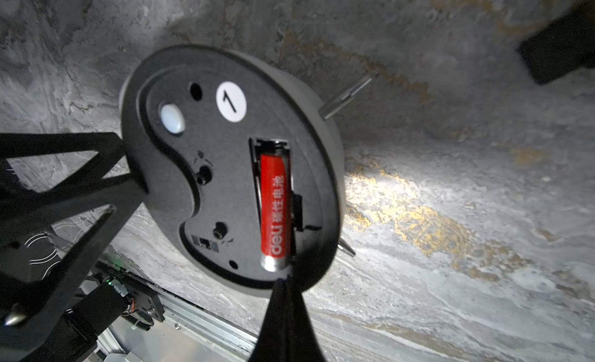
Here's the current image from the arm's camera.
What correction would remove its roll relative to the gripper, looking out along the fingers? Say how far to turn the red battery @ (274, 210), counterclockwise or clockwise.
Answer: Turn it clockwise by 2°.
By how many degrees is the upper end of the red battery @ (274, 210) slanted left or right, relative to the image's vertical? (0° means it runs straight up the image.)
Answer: Left by 2°.
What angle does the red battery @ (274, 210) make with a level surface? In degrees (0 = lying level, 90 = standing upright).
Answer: 9°.
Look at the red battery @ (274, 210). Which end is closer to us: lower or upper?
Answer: The upper end.
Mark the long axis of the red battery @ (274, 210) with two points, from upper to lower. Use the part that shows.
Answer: (272, 154) and (277, 271)
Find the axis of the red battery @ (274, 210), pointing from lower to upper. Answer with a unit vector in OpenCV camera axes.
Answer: [-0.01, -0.95, -0.32]
